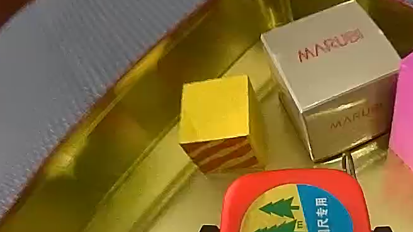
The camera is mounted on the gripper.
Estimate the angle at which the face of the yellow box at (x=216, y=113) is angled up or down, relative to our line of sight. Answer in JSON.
{"direction": "up", "degrees": 31}
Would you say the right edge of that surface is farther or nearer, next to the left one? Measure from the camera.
Nearer
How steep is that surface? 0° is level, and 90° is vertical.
6°
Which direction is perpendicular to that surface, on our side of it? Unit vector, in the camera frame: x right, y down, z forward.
(-0.27, -0.50, -0.82)
